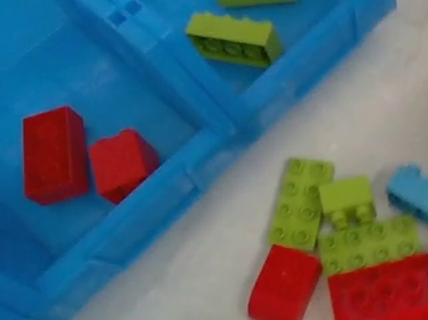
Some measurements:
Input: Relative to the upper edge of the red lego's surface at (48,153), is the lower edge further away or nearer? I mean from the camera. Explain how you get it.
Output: Normal (right, down, forward): [-0.36, -0.42, -0.83]
Result: Nearer
